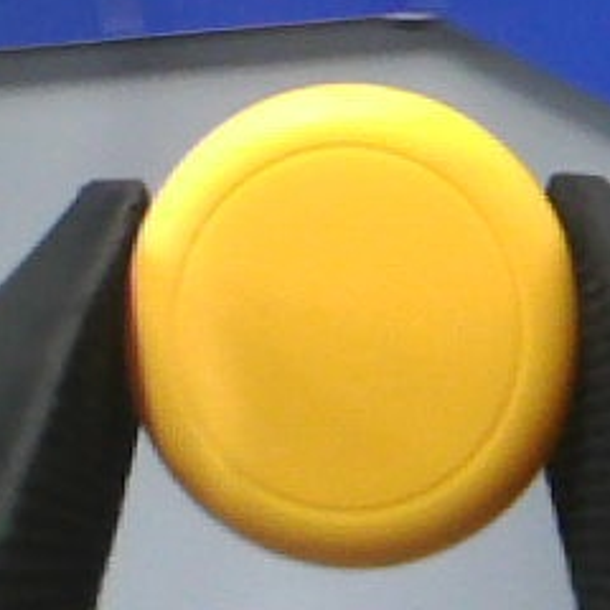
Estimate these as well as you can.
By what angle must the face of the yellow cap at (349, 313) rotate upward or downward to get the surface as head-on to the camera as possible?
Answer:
turn it downward by 1 deg
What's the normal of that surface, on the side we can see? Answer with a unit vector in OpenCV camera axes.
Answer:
x=-0.02, y=-0.03, z=-1.00
